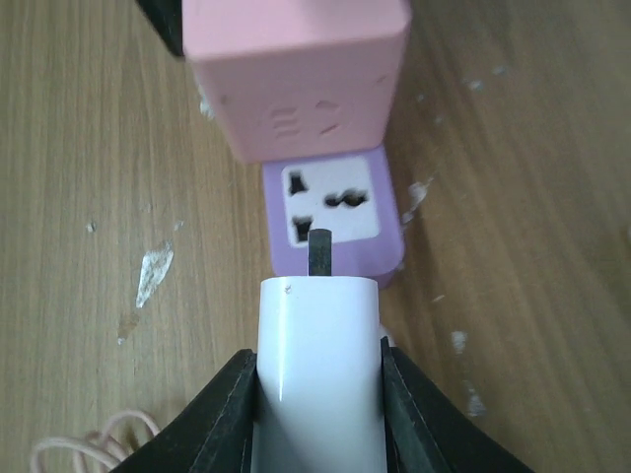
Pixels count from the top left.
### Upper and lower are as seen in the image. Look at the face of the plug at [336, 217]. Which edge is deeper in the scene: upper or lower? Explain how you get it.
Normal (right, down, forward): x=-0.05, y=-0.31, z=-0.95
Result: Upper

